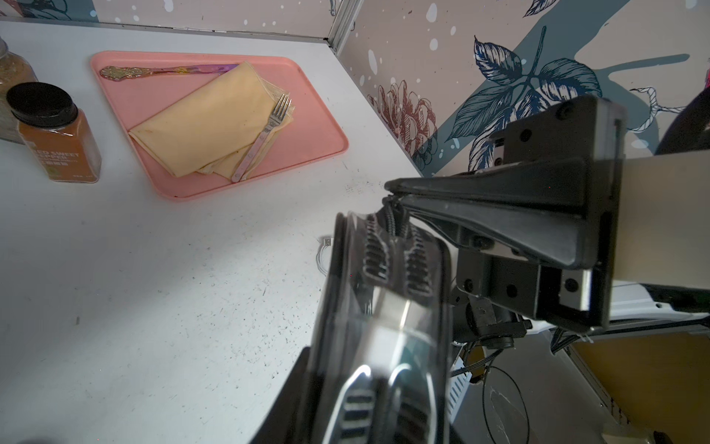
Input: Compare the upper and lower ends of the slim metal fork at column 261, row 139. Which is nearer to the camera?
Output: Lower
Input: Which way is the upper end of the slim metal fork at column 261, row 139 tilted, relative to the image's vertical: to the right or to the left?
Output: Right
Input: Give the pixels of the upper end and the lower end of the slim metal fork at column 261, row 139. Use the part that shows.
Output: column 289, row 96 and column 233, row 182
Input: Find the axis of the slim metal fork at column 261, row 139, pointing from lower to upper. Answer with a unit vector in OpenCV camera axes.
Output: x=0.20, y=-0.79, z=0.58
